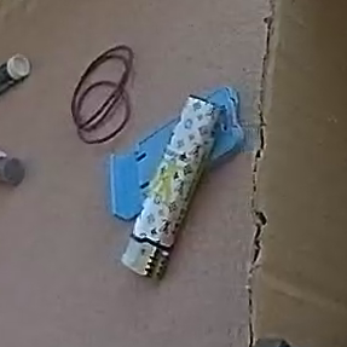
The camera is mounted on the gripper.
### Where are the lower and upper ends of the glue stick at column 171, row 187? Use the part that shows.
column 140, row 275 and column 206, row 100

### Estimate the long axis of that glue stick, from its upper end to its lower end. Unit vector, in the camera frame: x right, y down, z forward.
x=-0.37, y=0.93, z=0.03

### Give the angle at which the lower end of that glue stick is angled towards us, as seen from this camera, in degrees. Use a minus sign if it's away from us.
-3

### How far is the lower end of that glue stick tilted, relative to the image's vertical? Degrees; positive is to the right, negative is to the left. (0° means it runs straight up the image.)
-21

